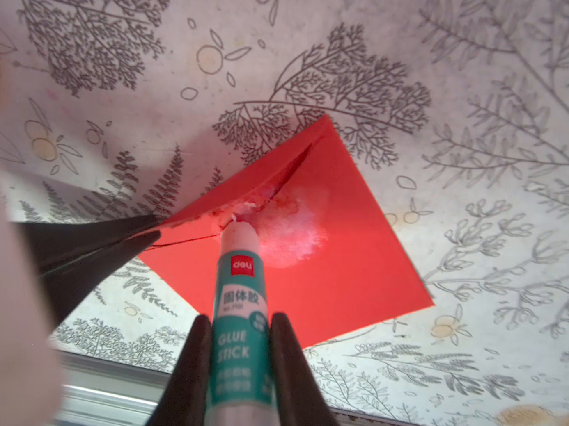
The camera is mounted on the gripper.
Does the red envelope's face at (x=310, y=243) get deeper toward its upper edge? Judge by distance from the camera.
no
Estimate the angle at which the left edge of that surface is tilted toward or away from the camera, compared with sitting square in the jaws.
2 degrees away
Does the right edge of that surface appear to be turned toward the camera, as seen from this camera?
no
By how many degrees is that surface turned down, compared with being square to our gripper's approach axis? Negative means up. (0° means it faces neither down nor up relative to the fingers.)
7
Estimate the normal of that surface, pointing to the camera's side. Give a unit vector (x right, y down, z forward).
(0.09, 0.65, -0.76)
